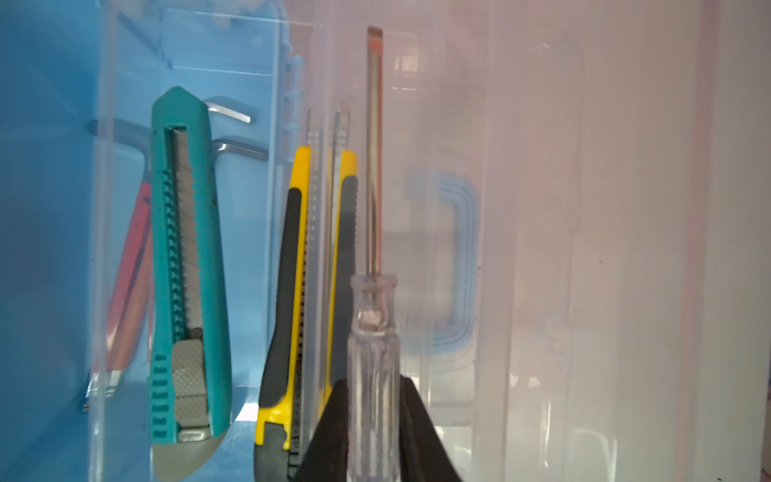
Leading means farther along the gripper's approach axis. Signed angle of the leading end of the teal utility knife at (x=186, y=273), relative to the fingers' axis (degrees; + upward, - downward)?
61
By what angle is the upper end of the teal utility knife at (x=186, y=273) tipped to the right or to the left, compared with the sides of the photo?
Left by 2 degrees
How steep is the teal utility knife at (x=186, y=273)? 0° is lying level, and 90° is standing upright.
2 degrees
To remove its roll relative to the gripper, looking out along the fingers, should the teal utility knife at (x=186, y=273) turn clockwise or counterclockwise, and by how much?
Turn it CW by 3 degrees
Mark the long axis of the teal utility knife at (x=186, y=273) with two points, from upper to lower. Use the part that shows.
(x=180, y=87) and (x=192, y=474)
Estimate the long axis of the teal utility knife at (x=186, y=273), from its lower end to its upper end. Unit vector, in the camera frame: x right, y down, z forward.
x=-0.05, y=-1.00, z=0.02
